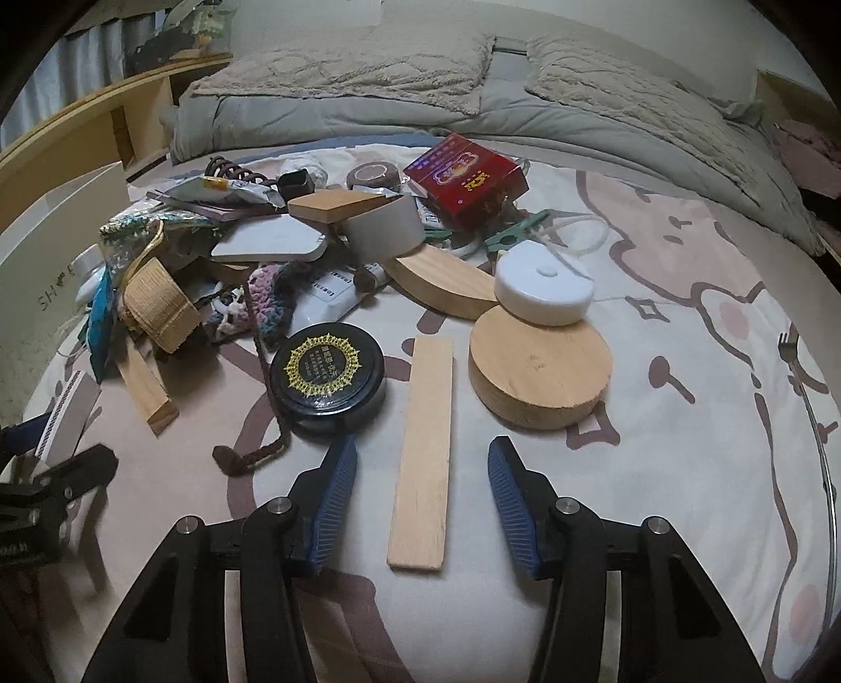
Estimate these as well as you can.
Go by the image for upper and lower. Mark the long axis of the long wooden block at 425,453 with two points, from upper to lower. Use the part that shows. 433,336 and 416,569
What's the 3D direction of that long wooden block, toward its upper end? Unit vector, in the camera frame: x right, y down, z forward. x=0.07, y=-0.72, z=0.69
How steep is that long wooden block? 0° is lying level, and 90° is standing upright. 2 degrees.
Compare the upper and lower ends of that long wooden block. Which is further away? Upper.
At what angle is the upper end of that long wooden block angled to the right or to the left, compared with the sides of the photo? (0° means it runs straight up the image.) Right by 4 degrees.
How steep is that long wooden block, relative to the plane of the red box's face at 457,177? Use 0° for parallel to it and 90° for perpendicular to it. 19 degrees.
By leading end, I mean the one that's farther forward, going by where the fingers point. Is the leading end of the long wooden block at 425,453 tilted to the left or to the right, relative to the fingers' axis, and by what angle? Right by 5 degrees.
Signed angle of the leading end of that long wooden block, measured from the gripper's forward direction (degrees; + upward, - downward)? 35
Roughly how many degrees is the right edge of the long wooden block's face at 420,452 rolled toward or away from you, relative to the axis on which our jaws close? Toward by 1 degree.
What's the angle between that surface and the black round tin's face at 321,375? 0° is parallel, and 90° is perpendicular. 5 degrees.
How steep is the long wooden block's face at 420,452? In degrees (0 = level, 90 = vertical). 3 degrees.
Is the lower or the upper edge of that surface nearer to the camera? Lower.
